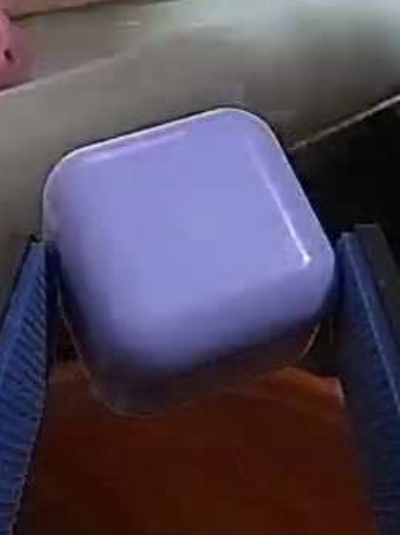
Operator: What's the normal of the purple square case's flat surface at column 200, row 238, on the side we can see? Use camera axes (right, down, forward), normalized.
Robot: x=0.06, y=-0.42, z=-0.90
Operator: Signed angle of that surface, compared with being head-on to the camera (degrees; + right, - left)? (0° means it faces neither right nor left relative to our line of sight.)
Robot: 4
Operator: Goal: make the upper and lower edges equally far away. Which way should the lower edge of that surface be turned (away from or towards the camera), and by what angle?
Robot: turn it 27 deg away from the camera
